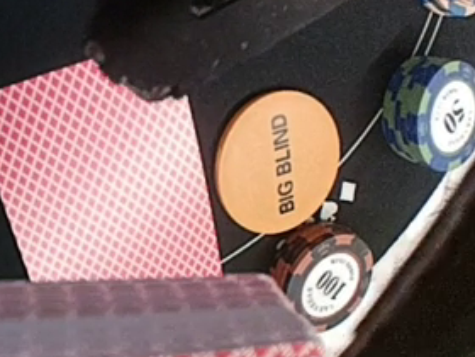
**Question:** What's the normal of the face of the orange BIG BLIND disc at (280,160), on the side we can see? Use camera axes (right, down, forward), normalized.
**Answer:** (0.44, 0.30, -0.85)

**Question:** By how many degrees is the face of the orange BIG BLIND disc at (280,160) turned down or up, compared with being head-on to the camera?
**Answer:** 18° down.

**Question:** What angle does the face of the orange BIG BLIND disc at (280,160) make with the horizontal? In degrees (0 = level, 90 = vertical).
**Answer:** 2°.

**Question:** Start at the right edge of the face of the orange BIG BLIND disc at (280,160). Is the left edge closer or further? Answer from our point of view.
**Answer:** Closer.

